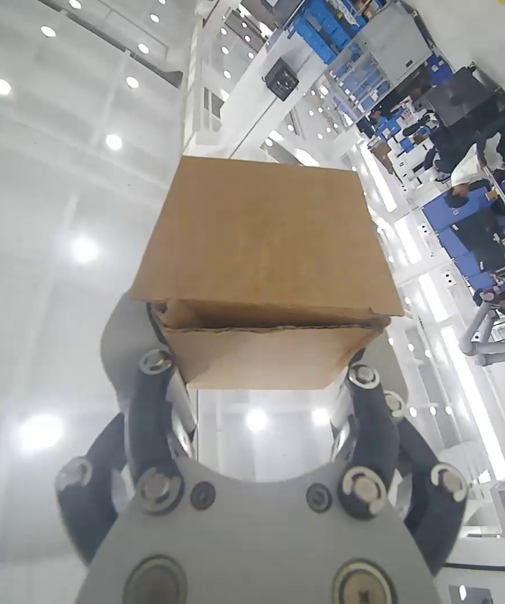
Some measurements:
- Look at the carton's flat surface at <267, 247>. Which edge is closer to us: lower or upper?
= Lower
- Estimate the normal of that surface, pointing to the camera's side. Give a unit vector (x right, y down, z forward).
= x=0.06, y=-0.55, z=-0.83
